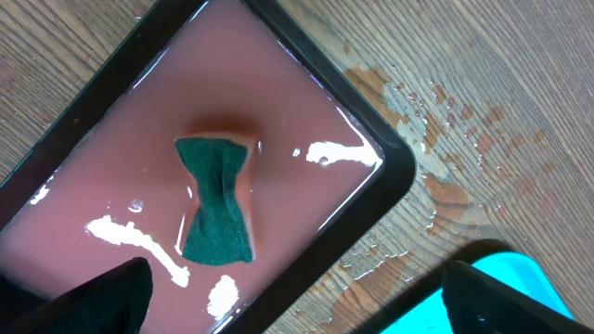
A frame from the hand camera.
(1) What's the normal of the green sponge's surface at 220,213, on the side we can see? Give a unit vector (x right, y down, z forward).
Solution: x=0.15, y=0.22, z=-0.96
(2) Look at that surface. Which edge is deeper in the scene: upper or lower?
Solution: lower
